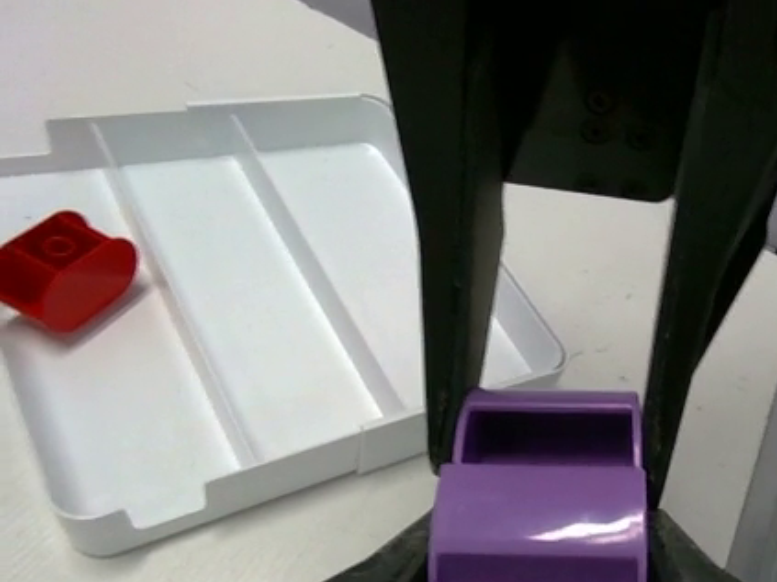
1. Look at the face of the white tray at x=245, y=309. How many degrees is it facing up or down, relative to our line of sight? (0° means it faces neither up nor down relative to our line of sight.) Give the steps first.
Normal (right, down, forward): (0.12, -0.70, -0.70)
Result: 43 degrees up.
